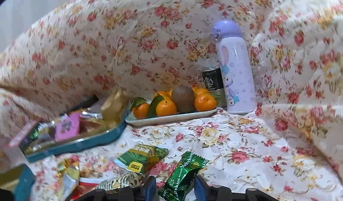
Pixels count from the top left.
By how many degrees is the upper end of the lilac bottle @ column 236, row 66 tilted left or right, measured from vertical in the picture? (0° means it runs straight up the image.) Left by 11 degrees.
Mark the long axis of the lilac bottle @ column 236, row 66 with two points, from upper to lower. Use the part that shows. column 225, row 20 and column 242, row 114
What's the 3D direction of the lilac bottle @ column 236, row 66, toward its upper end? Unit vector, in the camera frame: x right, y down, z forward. (-0.17, -0.99, 0.00)
